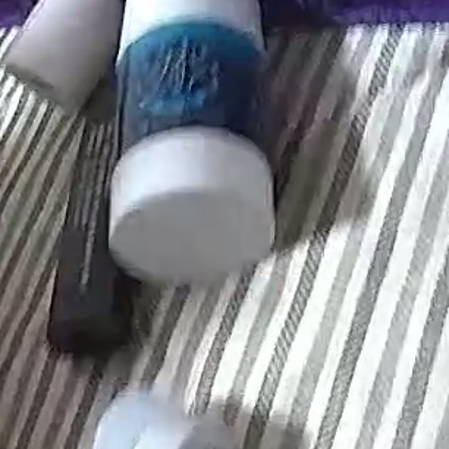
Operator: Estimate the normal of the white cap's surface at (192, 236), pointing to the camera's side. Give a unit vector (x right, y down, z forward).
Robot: x=0.06, y=0.79, z=-0.61
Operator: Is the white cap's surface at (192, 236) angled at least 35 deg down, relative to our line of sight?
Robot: Yes
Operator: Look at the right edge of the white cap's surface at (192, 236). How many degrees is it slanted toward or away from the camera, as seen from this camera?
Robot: 4 deg away from the camera
